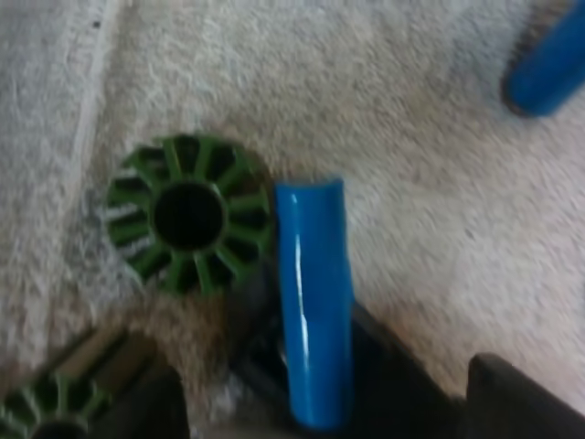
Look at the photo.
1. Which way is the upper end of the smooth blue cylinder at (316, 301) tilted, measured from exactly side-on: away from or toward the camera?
toward
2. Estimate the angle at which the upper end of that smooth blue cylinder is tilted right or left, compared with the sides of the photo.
left by 2 deg
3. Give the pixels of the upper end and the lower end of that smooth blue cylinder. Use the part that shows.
(311, 181) and (322, 430)
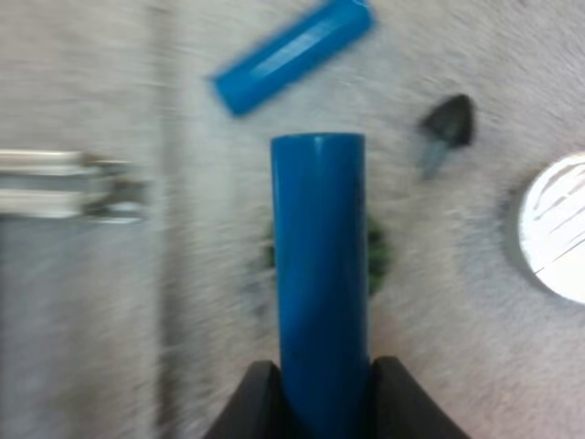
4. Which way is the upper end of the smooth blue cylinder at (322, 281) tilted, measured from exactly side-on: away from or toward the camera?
toward
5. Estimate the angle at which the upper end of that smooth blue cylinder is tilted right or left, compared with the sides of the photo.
left by 2 deg
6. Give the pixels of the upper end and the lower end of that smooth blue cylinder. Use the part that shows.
(316, 134) and (329, 438)
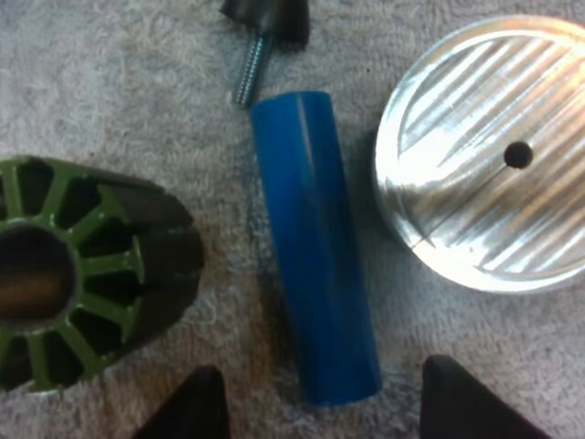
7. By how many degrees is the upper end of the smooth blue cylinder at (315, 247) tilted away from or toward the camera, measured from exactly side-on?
toward by 5 deg
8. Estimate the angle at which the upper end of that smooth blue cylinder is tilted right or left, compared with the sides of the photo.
left by 10 deg
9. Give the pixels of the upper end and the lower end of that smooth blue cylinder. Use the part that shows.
(289, 93) and (342, 404)
